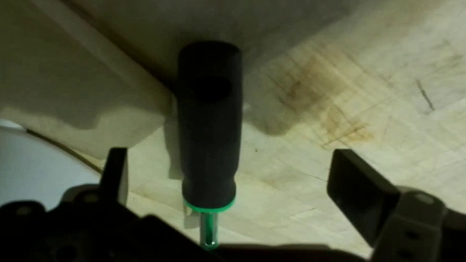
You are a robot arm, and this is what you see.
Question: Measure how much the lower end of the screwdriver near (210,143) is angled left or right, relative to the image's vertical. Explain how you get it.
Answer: Ends: lower (211,249); upper (208,40)
Result: 1 degree right

